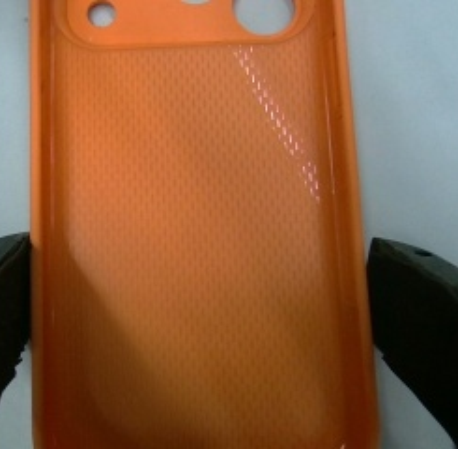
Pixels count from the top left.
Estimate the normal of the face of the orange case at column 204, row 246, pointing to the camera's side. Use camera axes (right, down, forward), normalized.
x=0.14, y=-0.14, z=-0.98
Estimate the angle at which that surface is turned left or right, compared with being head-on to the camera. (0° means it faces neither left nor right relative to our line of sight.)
5 degrees right
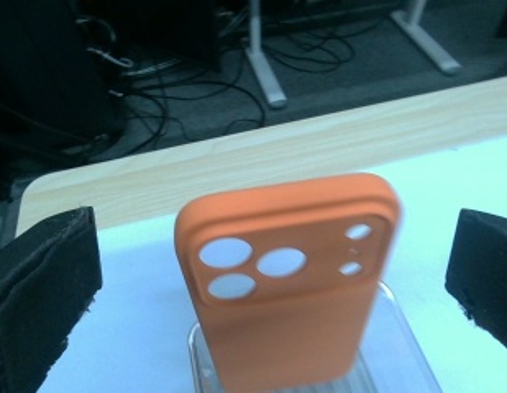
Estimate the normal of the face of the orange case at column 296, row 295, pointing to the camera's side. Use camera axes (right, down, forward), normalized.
x=0.14, y=0.68, z=-0.72
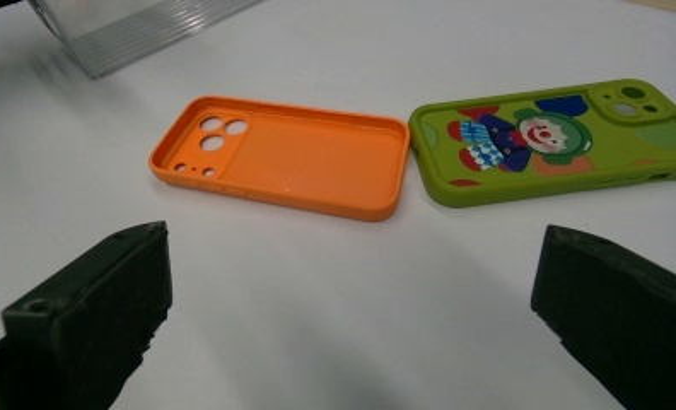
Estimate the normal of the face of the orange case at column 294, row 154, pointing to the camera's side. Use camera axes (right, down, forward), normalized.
x=-0.06, y=-0.60, z=-0.80
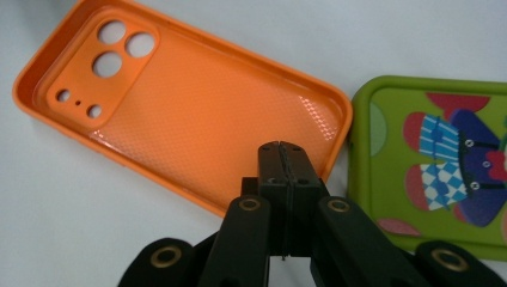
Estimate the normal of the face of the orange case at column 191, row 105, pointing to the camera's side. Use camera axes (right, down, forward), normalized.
x=-0.06, y=-0.25, z=-0.97
